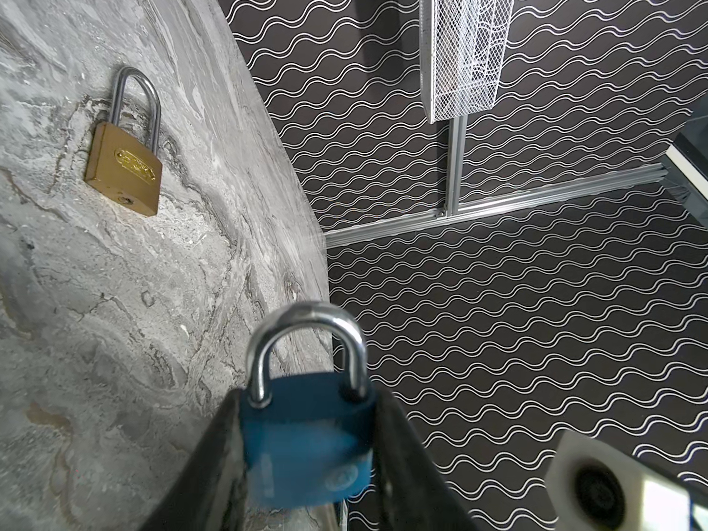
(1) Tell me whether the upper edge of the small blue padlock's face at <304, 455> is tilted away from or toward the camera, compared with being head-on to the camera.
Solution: toward
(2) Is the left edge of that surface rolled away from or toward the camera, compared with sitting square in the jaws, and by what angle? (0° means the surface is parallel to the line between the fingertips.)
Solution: toward by 5°
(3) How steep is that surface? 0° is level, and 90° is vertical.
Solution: 76°
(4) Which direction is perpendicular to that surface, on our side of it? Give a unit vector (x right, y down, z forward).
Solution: (0.22, 0.44, -0.87)
